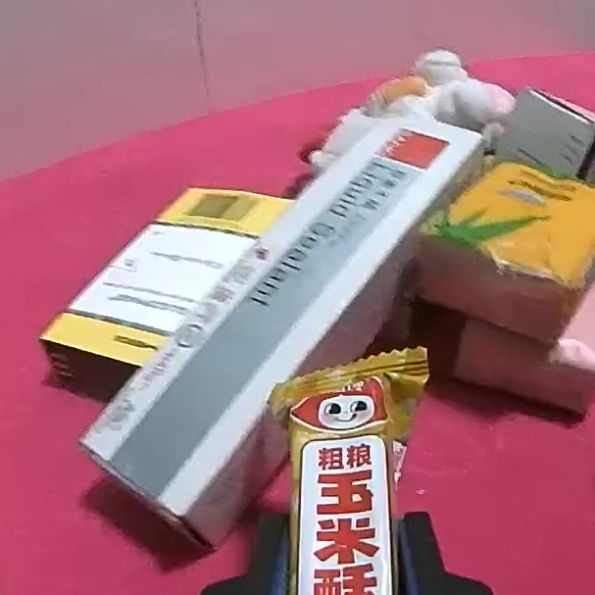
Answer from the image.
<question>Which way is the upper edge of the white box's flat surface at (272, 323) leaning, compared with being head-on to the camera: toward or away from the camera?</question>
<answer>Away.</answer>
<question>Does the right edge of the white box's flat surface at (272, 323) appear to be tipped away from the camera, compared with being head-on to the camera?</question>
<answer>Nope.</answer>
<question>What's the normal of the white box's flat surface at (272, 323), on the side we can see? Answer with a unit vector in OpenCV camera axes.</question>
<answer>[-0.18, -0.63, -0.76]</answer>
